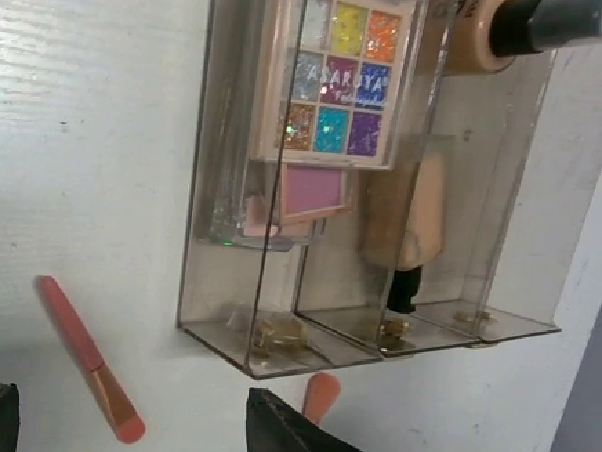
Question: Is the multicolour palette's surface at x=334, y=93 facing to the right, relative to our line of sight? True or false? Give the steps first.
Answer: Normal (right, down, forward): (0.64, 0.20, -0.74)
Result: True.

